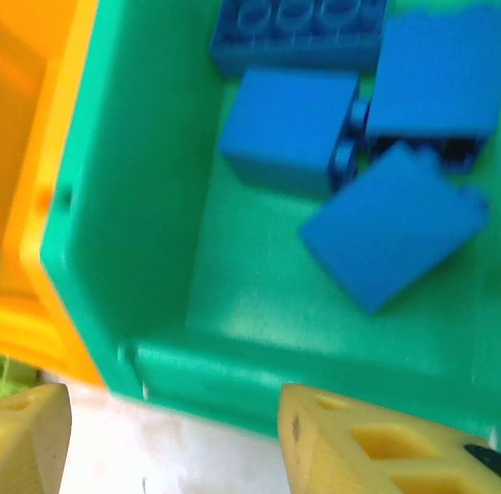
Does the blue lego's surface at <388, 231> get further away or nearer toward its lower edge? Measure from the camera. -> nearer
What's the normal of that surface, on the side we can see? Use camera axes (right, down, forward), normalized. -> (-0.27, -0.19, -0.94)
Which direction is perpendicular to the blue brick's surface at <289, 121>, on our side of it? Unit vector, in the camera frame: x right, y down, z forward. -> (-0.28, -0.23, -0.93)
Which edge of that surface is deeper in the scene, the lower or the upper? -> upper
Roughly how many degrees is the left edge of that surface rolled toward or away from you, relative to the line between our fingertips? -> 27° away
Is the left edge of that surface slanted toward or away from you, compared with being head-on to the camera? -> away
